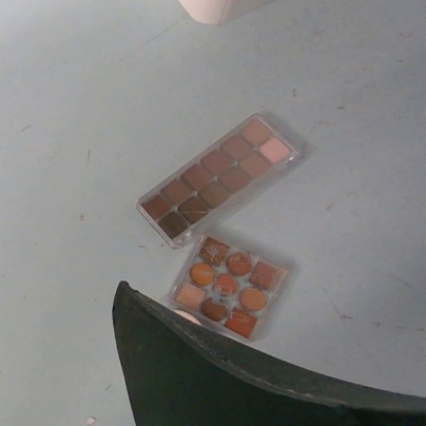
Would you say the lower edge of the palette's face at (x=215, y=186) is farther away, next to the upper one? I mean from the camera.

No.

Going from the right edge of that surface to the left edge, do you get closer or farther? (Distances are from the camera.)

Closer.

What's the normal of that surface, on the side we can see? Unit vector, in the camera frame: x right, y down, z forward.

[0.23, -0.32, -0.92]

